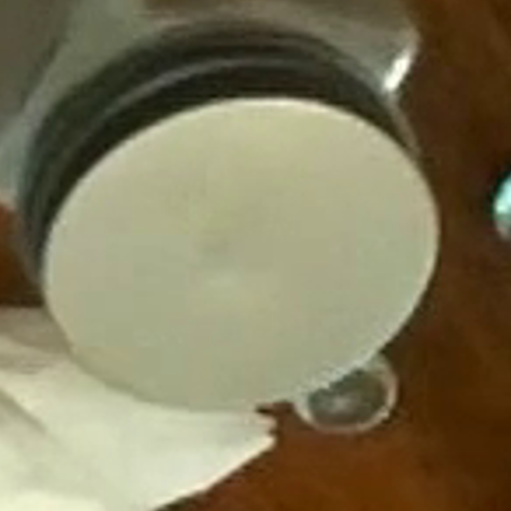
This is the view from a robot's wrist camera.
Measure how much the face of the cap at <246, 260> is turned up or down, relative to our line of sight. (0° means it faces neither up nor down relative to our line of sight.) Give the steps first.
Normal (right, down, forward): [0.17, 0.59, -0.79]
Result: Down by 37°
